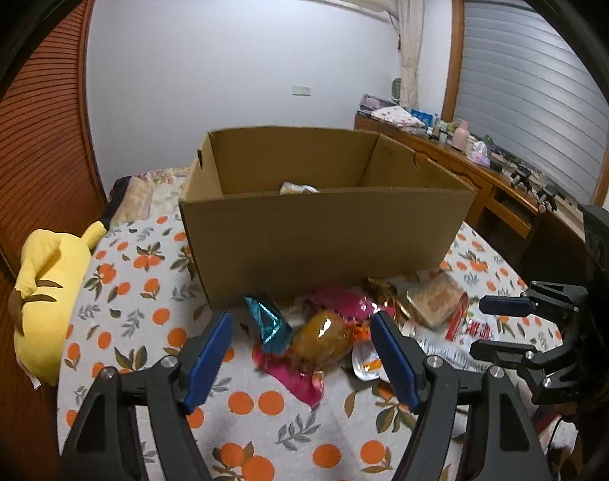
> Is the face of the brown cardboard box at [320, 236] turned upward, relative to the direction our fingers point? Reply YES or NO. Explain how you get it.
Normal (right, down, forward): [0.29, 0.64, -0.71]
Fingers: [-0.02, -0.21, 0.98]
Result: NO
